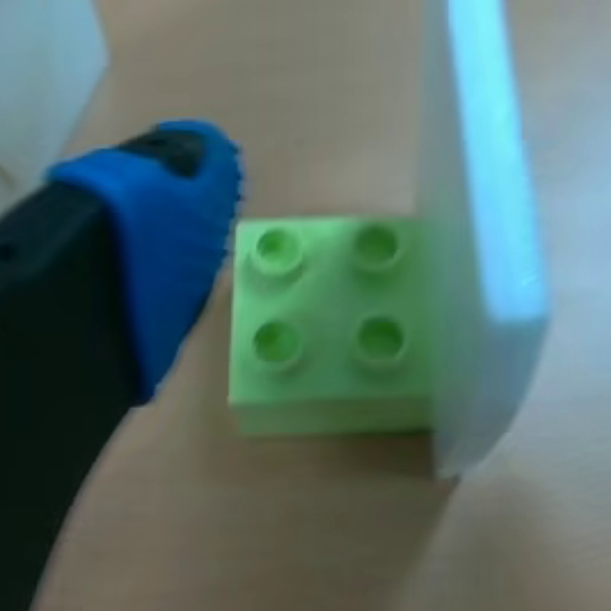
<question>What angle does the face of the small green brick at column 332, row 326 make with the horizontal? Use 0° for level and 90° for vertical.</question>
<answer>4°</answer>
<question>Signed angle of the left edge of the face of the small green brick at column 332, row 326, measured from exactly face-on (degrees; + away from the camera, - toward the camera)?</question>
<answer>1</answer>
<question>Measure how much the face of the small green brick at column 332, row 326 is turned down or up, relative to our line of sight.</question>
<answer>17° up</answer>
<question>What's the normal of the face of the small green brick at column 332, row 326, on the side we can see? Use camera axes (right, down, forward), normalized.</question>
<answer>[-0.05, -0.31, -0.95]</answer>
